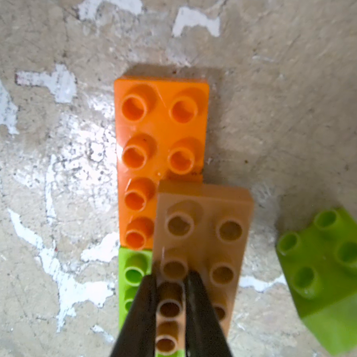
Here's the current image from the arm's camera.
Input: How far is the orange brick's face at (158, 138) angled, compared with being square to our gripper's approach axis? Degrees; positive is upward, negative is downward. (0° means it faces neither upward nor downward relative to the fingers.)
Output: 9
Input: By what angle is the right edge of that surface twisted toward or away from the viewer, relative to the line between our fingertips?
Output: 5° toward the viewer
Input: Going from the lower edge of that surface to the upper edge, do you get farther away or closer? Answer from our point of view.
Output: Closer
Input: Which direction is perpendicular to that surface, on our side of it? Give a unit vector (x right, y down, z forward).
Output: x=-0.05, y=0.44, z=-0.89
